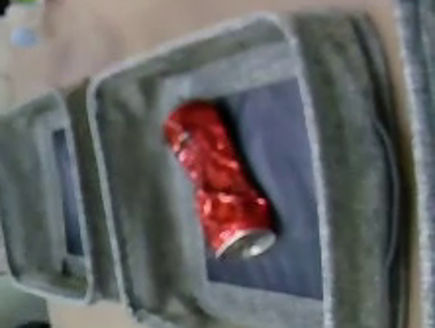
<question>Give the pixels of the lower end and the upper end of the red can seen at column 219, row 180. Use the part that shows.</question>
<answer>column 253, row 257 and column 181, row 105</answer>
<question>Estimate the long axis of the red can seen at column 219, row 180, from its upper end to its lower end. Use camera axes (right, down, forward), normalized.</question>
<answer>x=0.41, y=0.83, z=-0.38</answer>
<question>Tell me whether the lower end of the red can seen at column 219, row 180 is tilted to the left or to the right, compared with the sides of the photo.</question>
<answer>Right</answer>
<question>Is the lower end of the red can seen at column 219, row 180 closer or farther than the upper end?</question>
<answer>Closer</answer>
